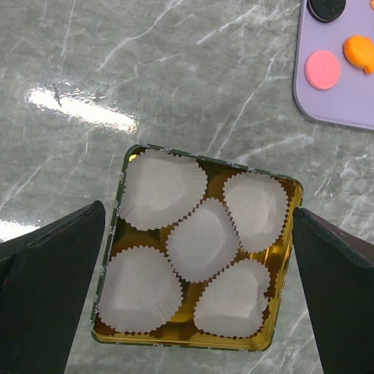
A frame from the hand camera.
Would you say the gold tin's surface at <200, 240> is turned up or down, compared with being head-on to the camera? Down.
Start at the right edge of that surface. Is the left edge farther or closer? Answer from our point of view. Closer.
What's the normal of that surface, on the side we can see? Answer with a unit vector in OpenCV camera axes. [0.18, 0.08, -0.98]
